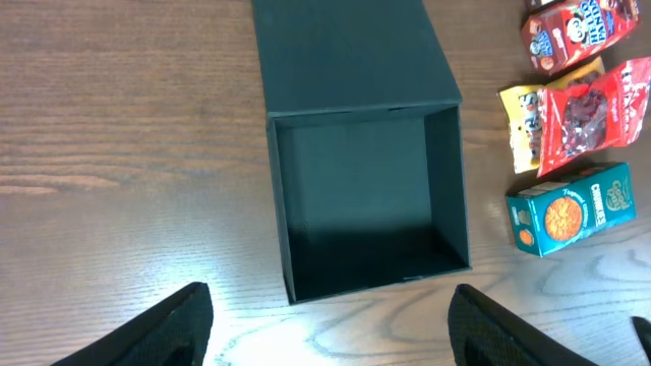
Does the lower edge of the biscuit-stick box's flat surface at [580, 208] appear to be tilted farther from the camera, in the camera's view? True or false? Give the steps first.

Normal (right, down, forward): [0.19, 0.07, -0.98]
Result: true

